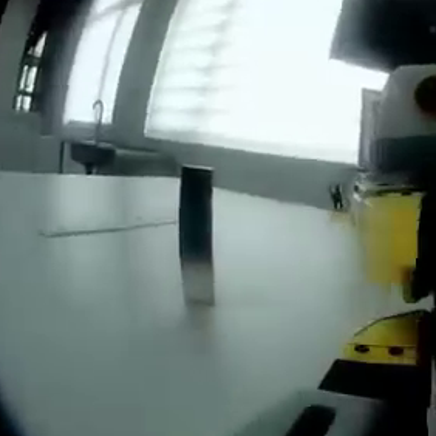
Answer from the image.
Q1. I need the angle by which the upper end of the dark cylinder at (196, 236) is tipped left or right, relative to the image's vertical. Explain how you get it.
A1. Ends: upper (199, 166); lower (199, 305)
Result: 0°

